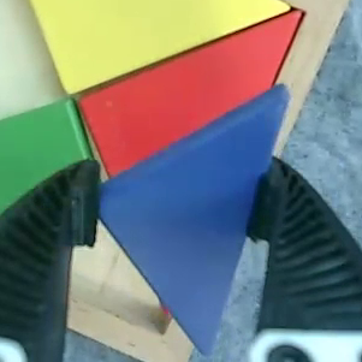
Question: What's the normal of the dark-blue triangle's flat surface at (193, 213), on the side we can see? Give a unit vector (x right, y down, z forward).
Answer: [0.14, 0.55, -0.82]

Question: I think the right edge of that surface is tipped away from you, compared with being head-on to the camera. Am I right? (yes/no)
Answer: Yes

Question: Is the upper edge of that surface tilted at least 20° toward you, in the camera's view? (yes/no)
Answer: Yes

